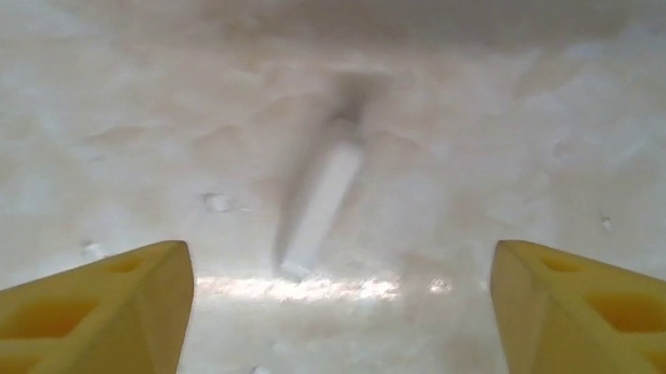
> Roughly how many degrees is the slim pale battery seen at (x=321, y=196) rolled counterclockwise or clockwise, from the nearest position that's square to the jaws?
clockwise by 23°
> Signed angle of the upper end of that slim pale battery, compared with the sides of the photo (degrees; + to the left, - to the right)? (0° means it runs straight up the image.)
-22
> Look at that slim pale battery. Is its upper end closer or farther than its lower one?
closer
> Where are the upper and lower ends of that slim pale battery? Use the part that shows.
(x=351, y=121) and (x=290, y=277)
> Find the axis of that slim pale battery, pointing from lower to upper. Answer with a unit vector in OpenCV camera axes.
(0.36, -0.89, -0.26)
